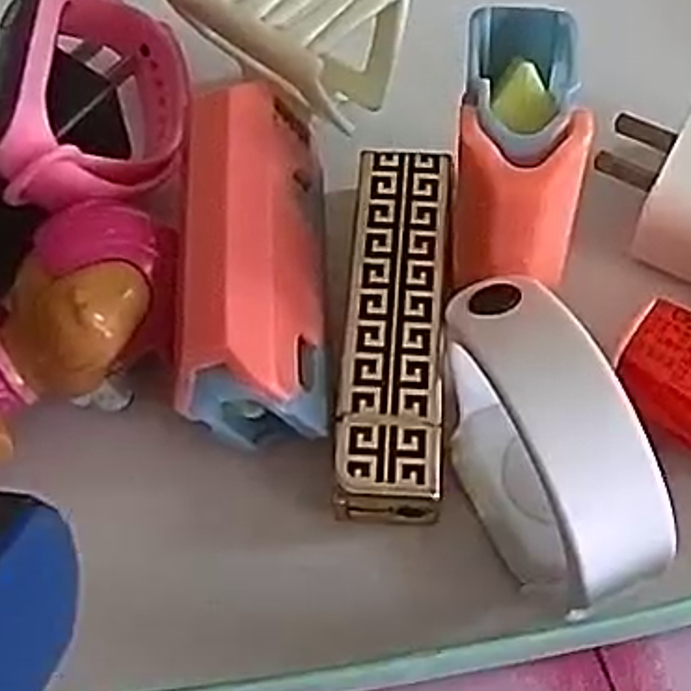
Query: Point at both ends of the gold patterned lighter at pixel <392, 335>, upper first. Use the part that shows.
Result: <405, 148> and <382, 522>
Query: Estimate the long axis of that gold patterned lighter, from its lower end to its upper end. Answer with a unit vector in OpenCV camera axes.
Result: x=0.08, y=-0.89, z=0.45
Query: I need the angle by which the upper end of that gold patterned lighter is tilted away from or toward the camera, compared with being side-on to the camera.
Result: away by 28°
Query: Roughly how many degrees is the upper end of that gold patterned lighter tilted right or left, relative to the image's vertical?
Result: right by 3°
